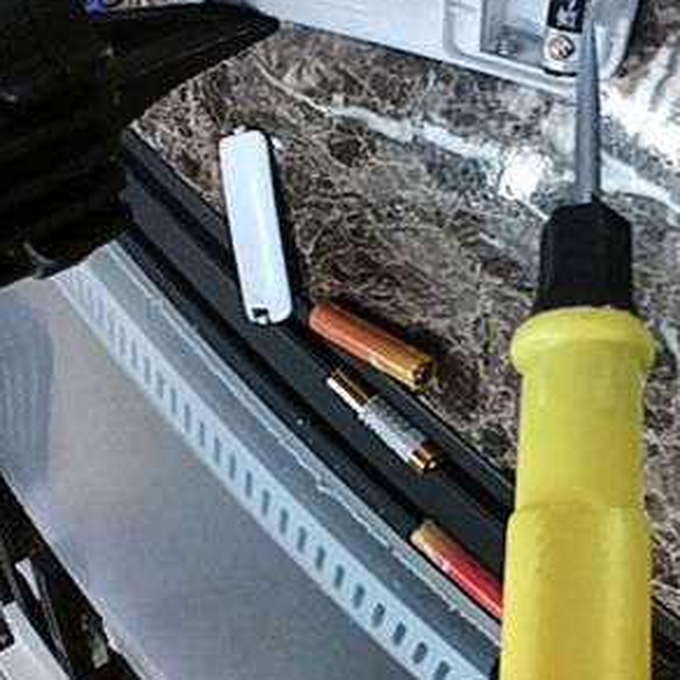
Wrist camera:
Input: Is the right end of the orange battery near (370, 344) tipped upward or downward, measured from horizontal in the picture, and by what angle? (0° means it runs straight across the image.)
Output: downward by 28 deg
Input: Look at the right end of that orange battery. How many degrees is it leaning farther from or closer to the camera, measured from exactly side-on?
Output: closer to the camera by 37 deg
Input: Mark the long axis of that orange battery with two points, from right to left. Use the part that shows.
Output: (431, 376) and (310, 311)
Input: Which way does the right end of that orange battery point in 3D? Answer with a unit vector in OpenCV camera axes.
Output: (0.68, 0.37, -0.63)
